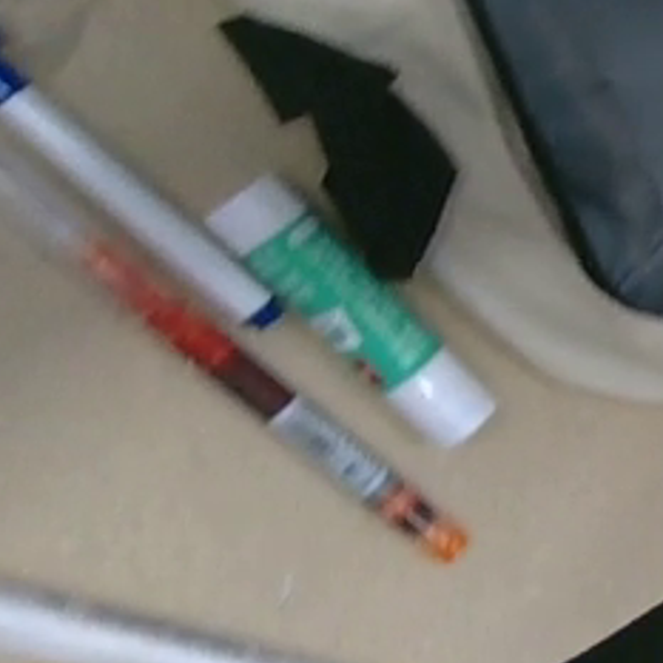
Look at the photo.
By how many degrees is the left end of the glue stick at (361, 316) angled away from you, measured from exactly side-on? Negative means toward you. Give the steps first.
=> Ends: left (237, 193); right (476, 430)
Axis, right to left (right, down, forward): (-0.66, -0.74, -0.13)
Result: -8
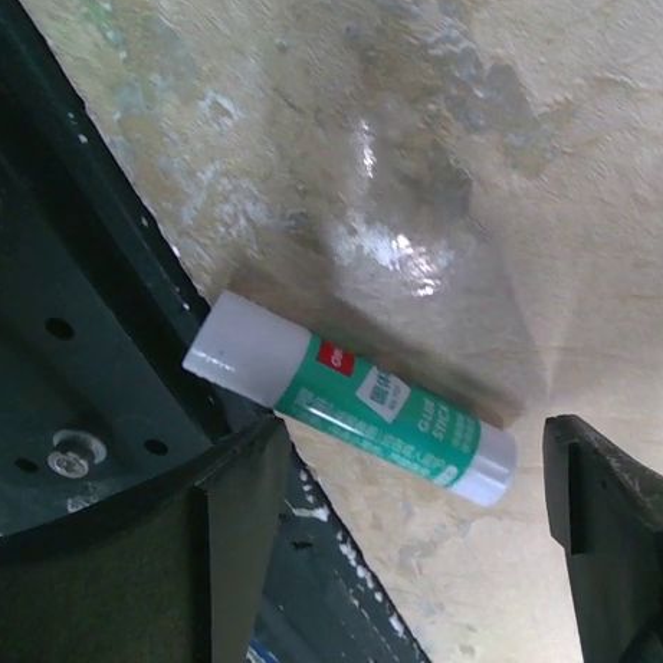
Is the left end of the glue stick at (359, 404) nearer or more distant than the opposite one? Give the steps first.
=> Ends: left (201, 328); right (512, 477)
Axis, right to left (right, down, forward): (-0.88, -0.46, -0.14)
Result: nearer
